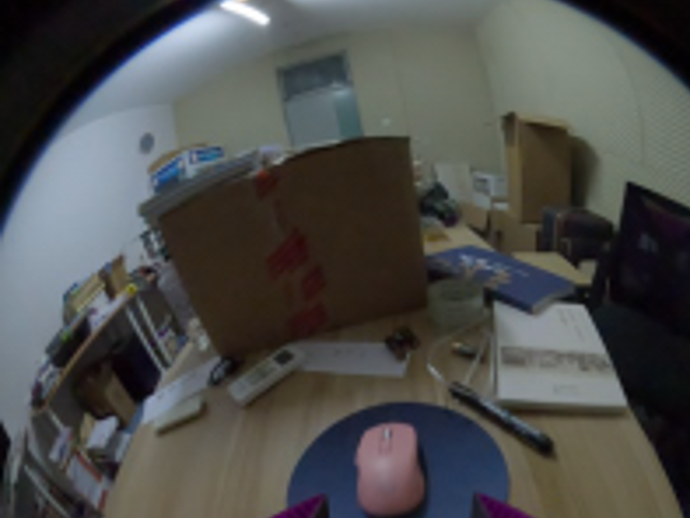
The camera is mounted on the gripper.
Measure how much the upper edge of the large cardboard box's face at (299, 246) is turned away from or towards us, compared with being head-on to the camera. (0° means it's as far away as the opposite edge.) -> 15° towards
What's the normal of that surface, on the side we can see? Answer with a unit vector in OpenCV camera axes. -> (0.06, 0.30, -0.95)
